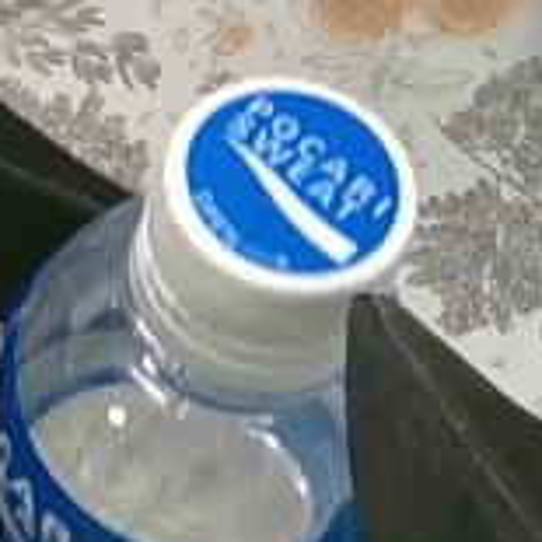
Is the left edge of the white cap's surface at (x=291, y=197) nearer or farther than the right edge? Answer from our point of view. Nearer.
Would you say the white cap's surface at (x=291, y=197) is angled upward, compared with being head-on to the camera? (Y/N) Y
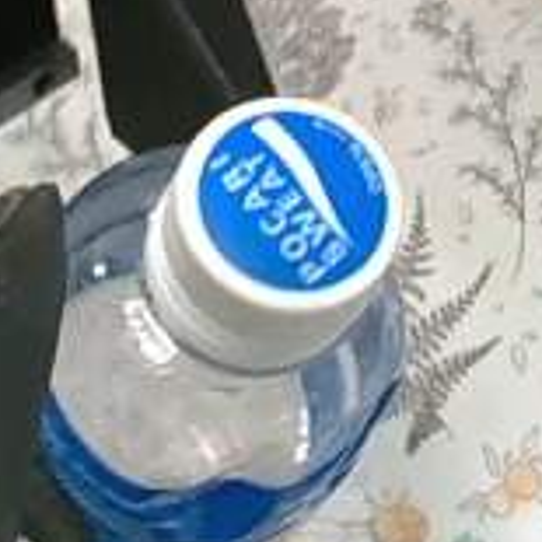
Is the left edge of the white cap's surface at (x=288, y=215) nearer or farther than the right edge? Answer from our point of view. Nearer.
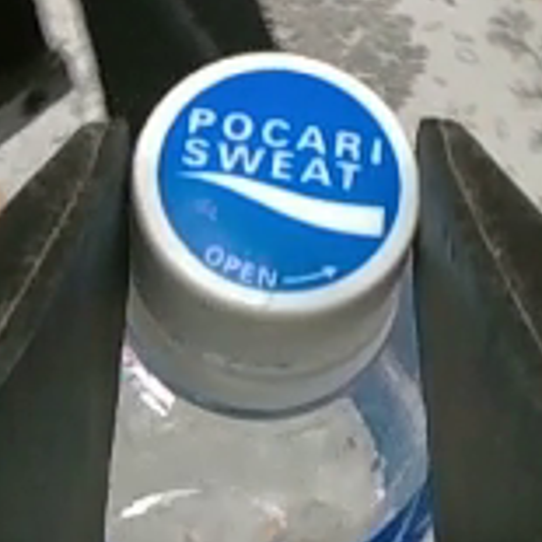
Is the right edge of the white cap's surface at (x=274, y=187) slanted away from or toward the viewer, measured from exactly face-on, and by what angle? 6 deg away.
